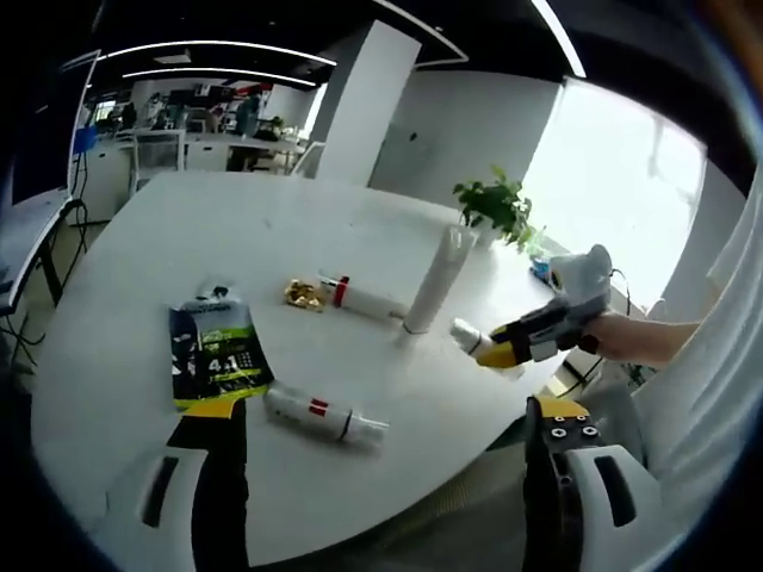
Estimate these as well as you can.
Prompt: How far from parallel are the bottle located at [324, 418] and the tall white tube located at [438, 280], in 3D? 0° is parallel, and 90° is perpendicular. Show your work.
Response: Ends: right [385, 438]; left [265, 393]
Axis, left to right (right, down, forward): [0.94, 0.34, 0.02]
Other ends: upper [464, 227]; lower [411, 333]
Other axis, lower to upper: [0.33, -0.82, -0.46]
Result: 89°

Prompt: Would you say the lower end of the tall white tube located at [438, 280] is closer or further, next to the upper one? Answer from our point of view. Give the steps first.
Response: Ends: lower [411, 333]; upper [464, 227]
Axis, upper to lower (right, down, forward): [-0.33, 0.82, 0.46]
Result: further

